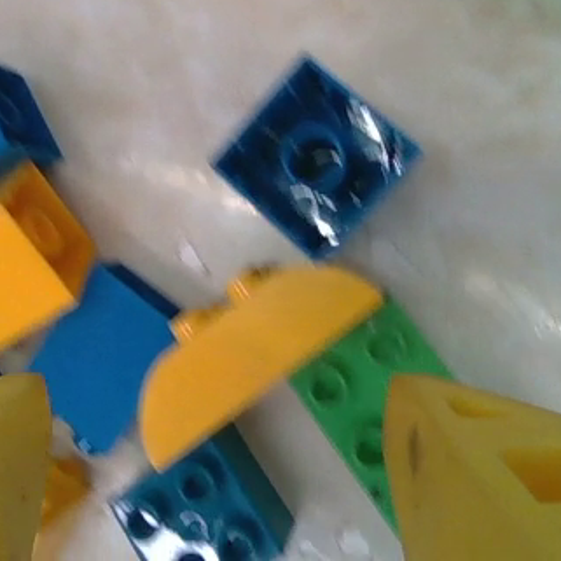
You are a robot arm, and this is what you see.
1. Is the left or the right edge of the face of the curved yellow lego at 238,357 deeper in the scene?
the left edge
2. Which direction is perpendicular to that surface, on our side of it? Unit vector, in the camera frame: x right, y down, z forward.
x=-0.16, y=0.06, z=-0.99
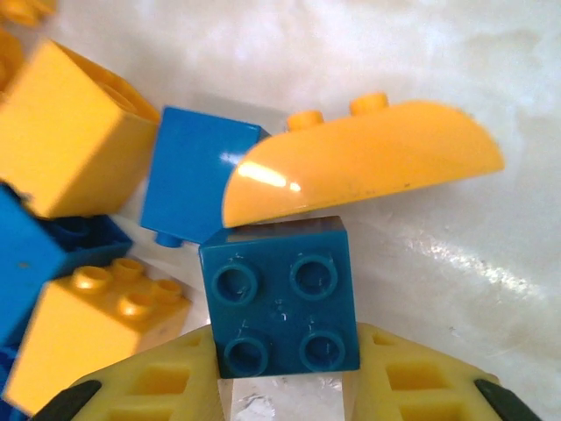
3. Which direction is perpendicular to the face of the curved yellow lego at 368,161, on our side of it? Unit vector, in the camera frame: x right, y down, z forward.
x=-0.18, y=0.04, z=-0.98
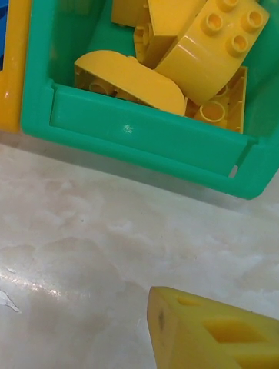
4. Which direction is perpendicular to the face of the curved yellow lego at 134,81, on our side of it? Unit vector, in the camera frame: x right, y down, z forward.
x=0.16, y=-0.29, z=-0.94
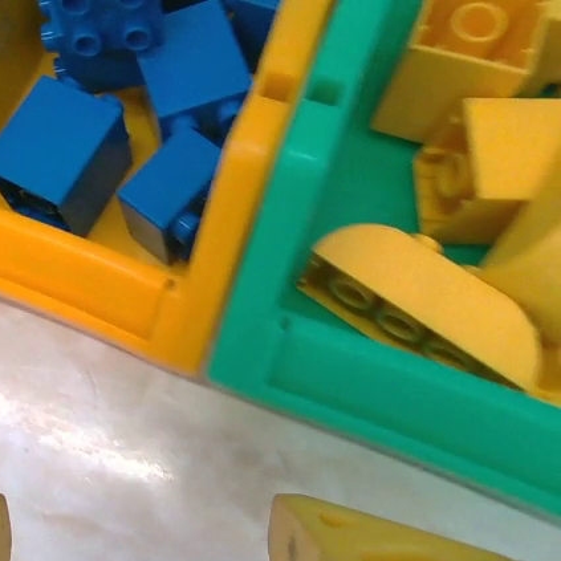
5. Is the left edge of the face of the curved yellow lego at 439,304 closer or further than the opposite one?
closer
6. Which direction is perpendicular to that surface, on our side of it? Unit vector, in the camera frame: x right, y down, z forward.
x=0.11, y=-0.29, z=-0.95
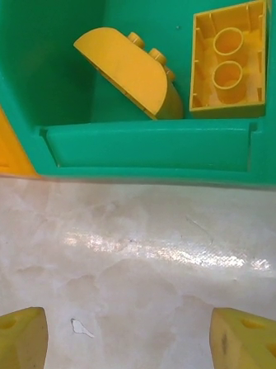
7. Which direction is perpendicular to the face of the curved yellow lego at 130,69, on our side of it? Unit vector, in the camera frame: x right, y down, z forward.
x=-0.38, y=-0.16, z=-0.91
